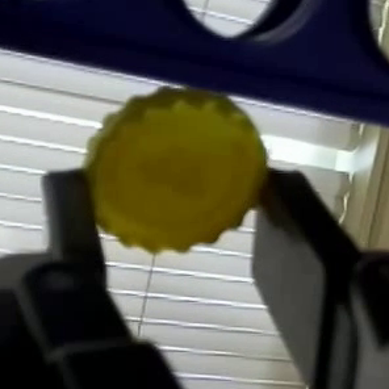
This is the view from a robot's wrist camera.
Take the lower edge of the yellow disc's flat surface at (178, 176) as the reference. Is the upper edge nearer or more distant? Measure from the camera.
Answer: nearer
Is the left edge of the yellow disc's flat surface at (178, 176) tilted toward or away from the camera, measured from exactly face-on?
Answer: toward
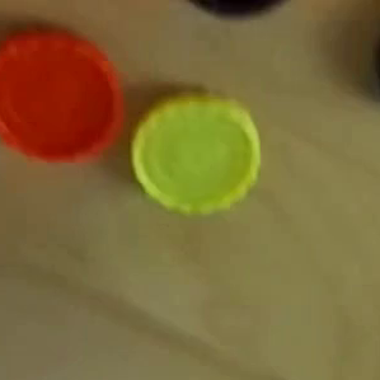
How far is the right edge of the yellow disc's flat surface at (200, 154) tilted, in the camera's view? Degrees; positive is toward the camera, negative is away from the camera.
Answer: -5
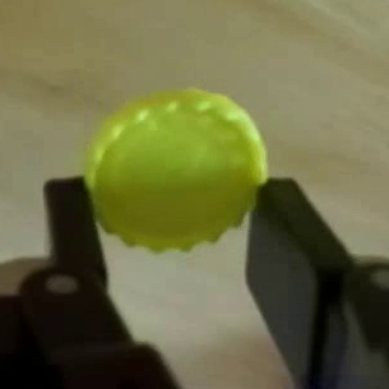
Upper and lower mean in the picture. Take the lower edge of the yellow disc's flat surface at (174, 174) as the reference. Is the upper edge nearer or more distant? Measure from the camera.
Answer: nearer
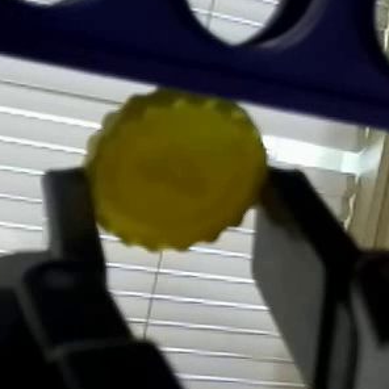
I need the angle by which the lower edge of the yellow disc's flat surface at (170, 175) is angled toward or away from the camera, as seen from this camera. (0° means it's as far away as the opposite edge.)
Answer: away by 8°
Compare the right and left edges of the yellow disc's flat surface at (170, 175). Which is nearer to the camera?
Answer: left
